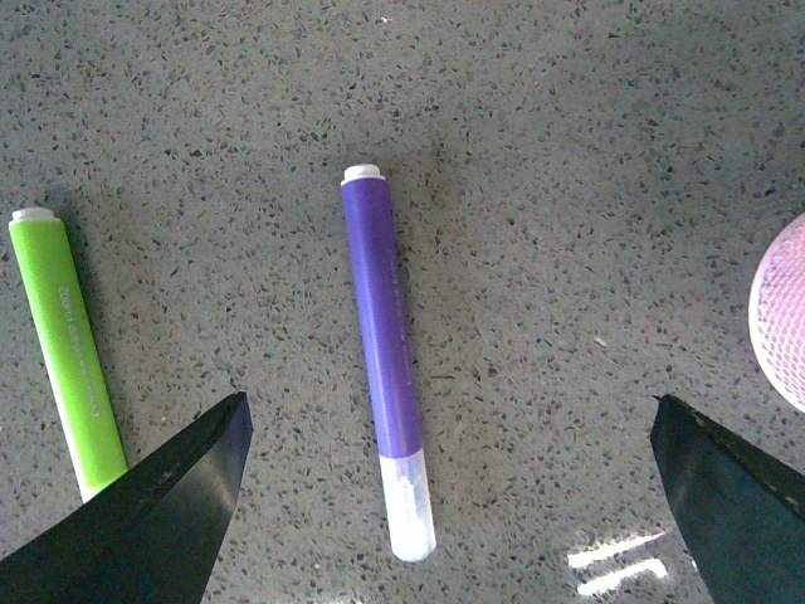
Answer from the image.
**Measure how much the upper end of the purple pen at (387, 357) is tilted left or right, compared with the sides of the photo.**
8° left

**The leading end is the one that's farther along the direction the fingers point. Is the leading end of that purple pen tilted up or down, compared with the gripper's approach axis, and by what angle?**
63° up

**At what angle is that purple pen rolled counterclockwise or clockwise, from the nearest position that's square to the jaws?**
10° counterclockwise

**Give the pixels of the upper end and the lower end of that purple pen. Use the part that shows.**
(359, 165) and (416, 561)

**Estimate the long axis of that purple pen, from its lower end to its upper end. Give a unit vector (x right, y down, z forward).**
(-0.14, -0.99, -0.05)

